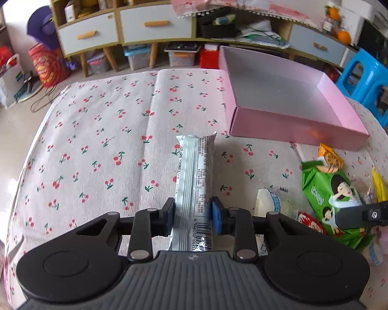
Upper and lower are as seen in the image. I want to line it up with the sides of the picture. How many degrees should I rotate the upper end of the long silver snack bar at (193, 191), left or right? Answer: Turn it left by 3°.
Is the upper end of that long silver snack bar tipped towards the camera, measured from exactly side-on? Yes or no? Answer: No.
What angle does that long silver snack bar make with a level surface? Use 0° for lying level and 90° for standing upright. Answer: 1°.
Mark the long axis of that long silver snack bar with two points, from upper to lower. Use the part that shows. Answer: (197, 131) and (190, 251)
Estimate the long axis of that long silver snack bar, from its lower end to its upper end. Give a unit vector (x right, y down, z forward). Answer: [0.05, -0.82, 0.57]
